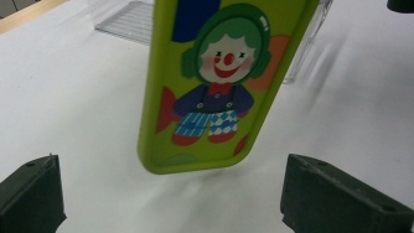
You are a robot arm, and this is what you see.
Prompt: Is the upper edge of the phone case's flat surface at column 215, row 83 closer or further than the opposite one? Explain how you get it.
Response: Normal (right, down, forward): (0.39, 0.52, -0.76)
Result: closer

